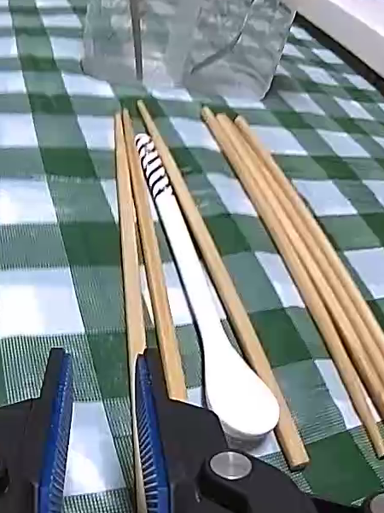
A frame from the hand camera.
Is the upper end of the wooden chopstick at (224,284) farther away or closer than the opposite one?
farther away
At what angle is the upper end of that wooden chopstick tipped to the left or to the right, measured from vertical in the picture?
24° left
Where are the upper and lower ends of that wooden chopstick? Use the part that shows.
(137,102) and (302,468)
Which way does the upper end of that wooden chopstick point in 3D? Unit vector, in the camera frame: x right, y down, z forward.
(-0.29, -0.69, 0.66)
